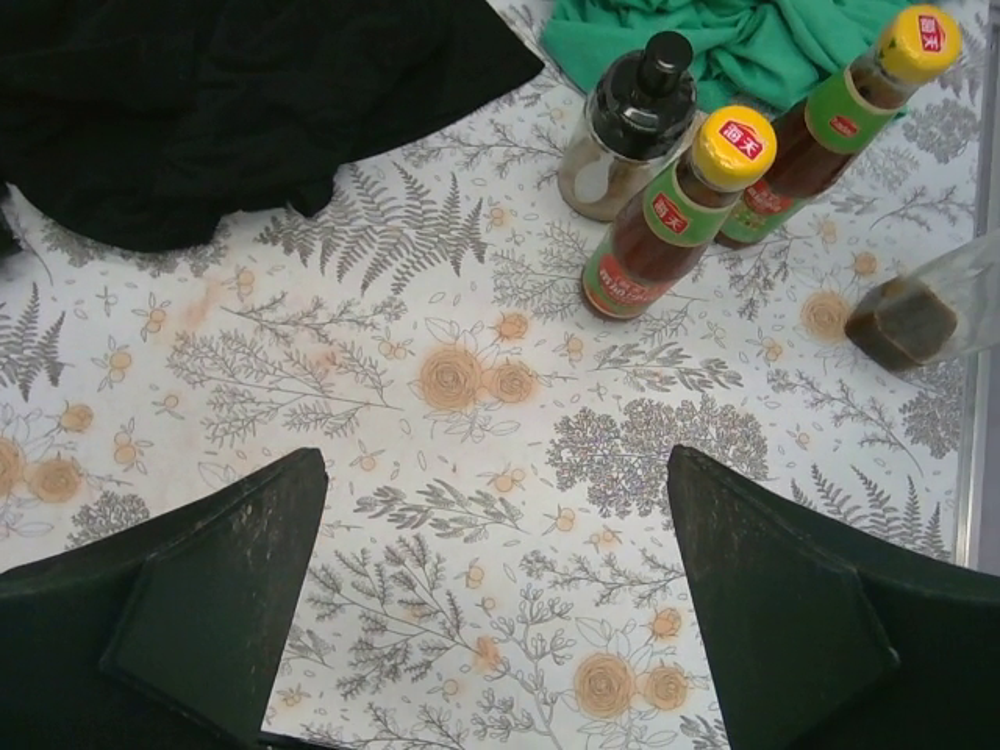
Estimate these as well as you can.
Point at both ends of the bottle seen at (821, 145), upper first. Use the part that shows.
(943, 11) and (726, 249)
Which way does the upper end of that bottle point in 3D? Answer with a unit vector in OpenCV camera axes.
[0.10, -0.30, -0.95]
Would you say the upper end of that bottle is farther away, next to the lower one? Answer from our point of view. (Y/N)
N
